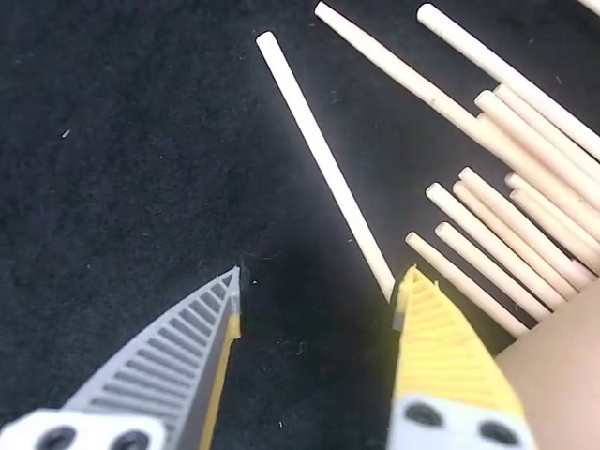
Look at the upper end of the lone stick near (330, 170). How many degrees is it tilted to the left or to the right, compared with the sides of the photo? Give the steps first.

Ends: upper (263, 34); lower (394, 297)
Result: 26° to the left.

